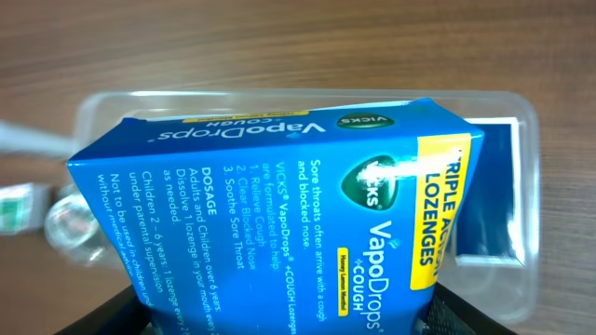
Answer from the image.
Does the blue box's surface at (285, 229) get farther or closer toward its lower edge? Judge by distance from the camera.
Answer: farther
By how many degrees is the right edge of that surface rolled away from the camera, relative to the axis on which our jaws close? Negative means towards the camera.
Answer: 1
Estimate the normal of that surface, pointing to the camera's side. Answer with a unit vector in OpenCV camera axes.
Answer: x=0.01, y=0.40, z=-0.92
